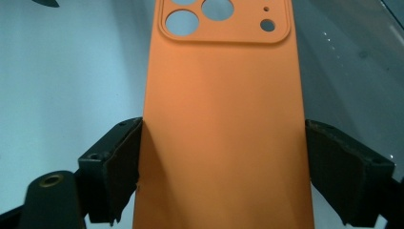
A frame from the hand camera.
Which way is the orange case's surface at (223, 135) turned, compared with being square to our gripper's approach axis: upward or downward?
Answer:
upward
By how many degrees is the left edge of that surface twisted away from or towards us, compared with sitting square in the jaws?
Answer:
away from us by 1 deg
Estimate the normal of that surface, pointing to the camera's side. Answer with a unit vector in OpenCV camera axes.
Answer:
[-0.02, -0.22, -0.98]
